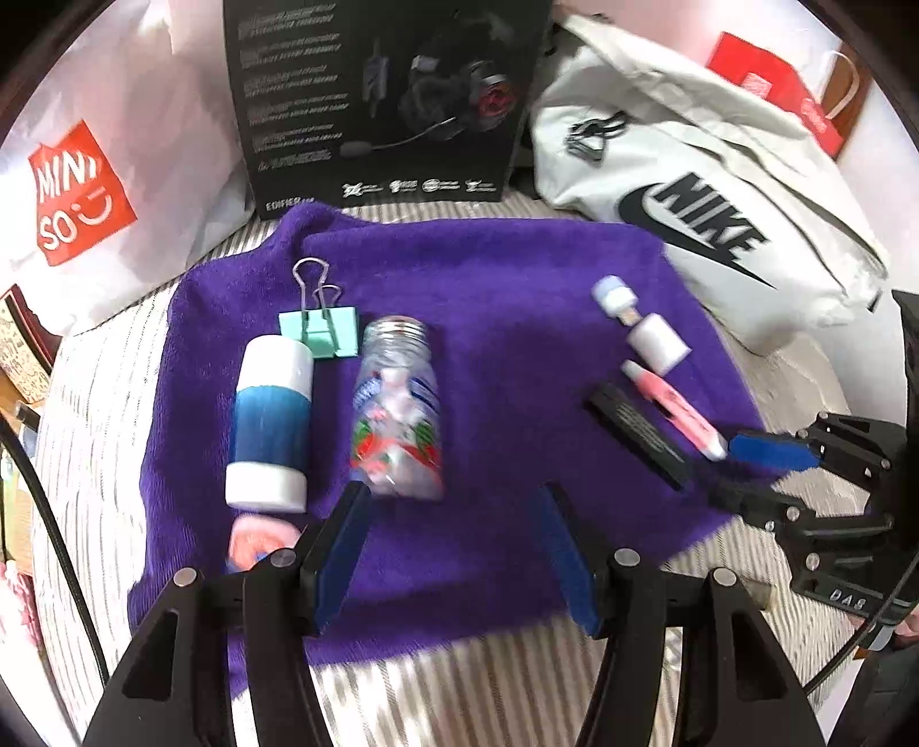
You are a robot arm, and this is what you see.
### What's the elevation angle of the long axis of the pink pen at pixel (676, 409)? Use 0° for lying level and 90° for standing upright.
2 deg

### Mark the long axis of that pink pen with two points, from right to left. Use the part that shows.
(724, 459) and (624, 361)

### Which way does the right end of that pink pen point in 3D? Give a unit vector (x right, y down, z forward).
x=0.72, y=0.63, z=-0.28

